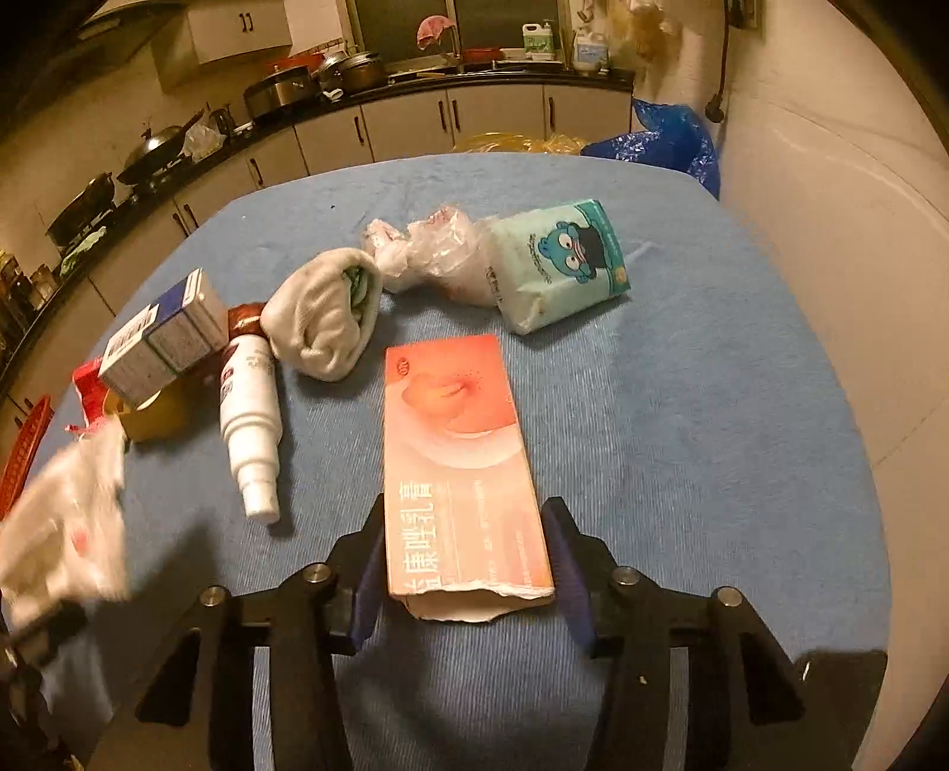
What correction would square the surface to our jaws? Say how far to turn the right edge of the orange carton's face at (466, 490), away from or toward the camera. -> 0 deg.
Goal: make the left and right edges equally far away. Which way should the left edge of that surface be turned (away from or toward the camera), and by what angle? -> 0 deg.
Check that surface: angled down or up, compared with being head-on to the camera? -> Up.
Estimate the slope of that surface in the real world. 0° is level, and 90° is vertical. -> 6 deg.
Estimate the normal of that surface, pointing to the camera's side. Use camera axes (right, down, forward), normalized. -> x=0.01, y=-0.65, z=-0.76
